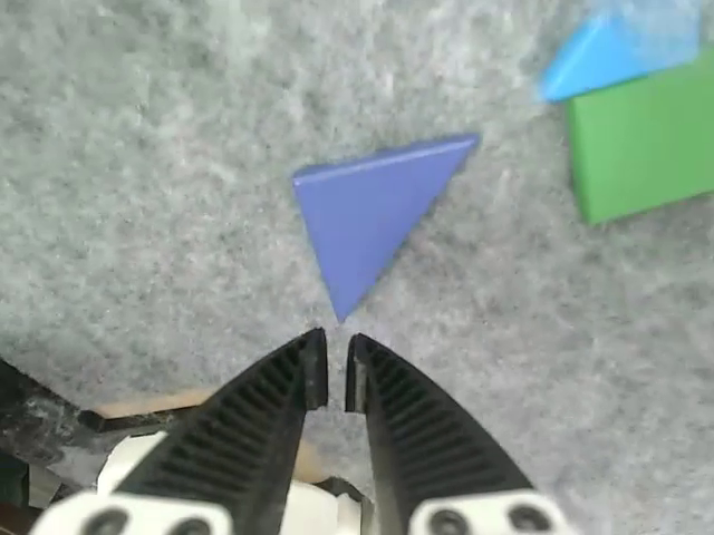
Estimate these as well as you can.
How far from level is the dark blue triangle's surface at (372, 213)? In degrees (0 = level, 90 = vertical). 8 degrees
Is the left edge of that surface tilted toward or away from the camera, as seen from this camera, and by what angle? toward by 7 degrees
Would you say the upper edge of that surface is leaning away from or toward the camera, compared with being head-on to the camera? toward
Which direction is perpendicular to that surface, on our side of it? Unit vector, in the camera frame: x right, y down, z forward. (0.08, 0.53, -0.85)
